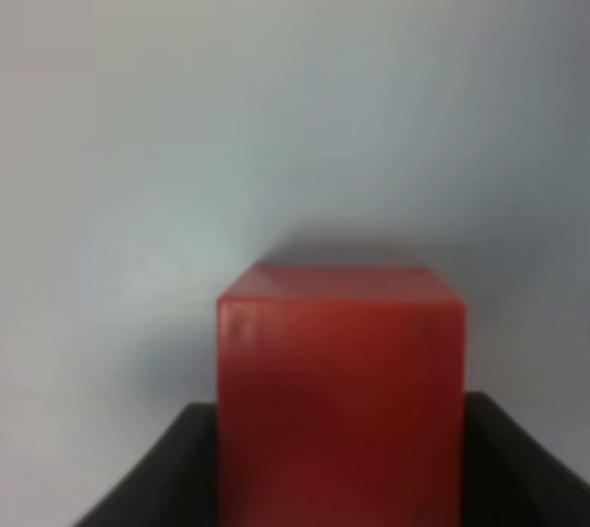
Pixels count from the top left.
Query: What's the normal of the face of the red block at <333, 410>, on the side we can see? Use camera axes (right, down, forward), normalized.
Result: x=0.01, y=0.16, z=-0.99
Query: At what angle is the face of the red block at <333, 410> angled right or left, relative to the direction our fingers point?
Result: 0 deg
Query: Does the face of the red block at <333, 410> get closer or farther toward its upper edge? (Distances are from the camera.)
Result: closer
